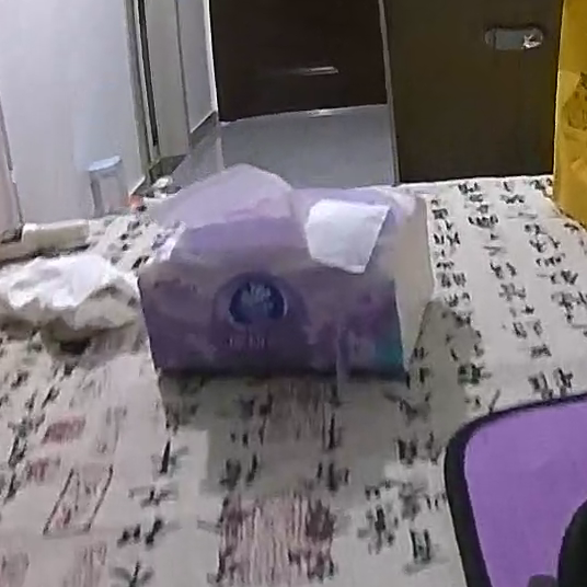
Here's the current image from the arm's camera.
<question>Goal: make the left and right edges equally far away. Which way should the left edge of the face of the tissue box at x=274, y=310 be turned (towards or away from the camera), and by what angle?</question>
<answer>turn it towards the camera by 20 degrees</answer>
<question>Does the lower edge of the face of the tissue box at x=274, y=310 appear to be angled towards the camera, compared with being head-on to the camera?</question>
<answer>no</answer>
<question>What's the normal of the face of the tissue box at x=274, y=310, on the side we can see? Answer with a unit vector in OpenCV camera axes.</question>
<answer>x=-0.30, y=0.36, z=-0.88</answer>
